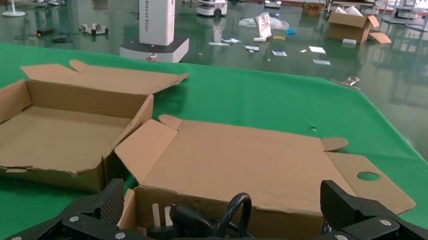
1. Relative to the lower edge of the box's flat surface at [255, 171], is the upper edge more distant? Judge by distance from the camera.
yep
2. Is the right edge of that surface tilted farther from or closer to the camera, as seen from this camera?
farther
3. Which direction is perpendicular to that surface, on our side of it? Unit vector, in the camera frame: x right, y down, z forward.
(0.08, -0.95, -0.31)
